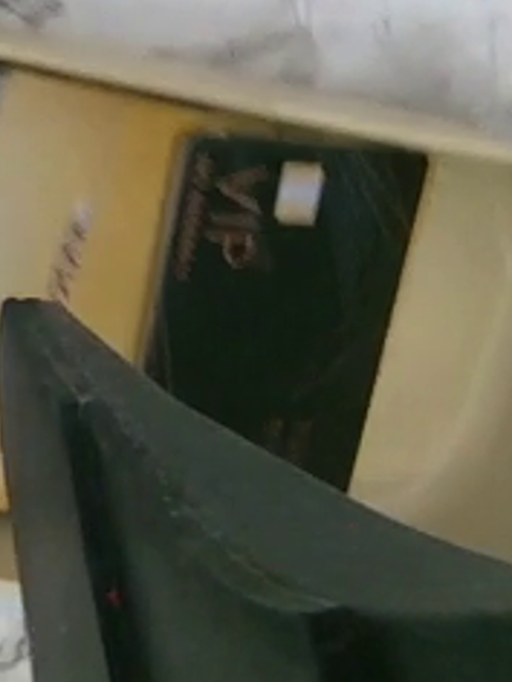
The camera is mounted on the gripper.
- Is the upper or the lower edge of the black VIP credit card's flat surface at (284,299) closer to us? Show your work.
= Normal (right, down, forward): x=0.47, y=0.40, z=-0.79
Result: the upper edge
